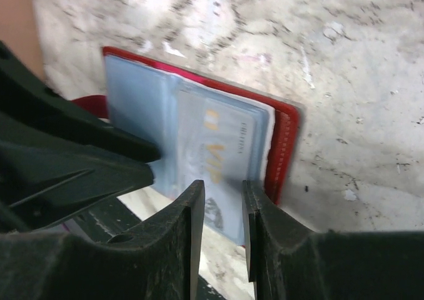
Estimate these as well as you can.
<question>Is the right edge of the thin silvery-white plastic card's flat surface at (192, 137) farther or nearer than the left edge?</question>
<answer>nearer</answer>
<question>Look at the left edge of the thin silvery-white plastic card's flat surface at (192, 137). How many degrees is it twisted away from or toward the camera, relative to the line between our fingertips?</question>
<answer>away by 37 degrees</answer>
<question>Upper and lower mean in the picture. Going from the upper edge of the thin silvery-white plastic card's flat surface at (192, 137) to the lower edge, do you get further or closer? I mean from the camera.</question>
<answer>further</answer>
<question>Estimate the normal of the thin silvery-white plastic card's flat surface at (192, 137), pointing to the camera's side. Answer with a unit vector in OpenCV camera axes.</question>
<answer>[-0.65, 0.31, -0.69]</answer>
